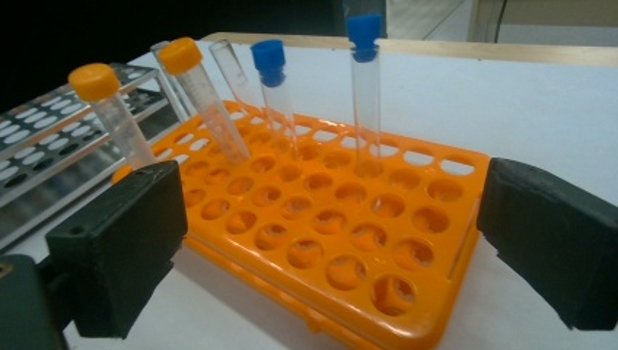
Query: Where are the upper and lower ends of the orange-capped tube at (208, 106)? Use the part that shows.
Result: (171, 42) and (241, 162)
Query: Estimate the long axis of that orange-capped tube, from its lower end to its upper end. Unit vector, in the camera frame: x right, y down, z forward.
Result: (-0.25, -0.65, -0.71)
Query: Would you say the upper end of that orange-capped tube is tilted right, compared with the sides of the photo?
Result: no
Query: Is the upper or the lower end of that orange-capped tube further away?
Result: lower
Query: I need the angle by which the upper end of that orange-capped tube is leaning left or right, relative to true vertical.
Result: 6° left
